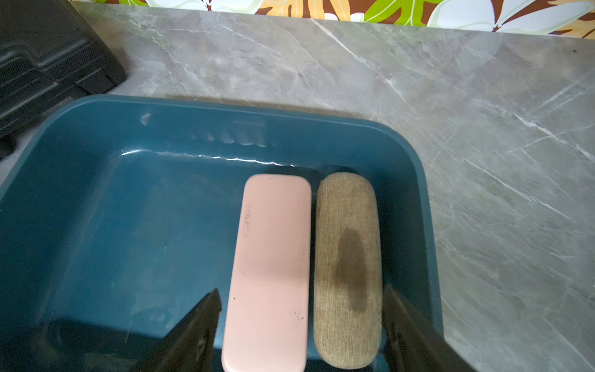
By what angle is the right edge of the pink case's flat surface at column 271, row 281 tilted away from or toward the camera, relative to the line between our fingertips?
1° away from the camera

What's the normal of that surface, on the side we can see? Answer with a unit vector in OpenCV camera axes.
[0.02, -0.33, -0.94]

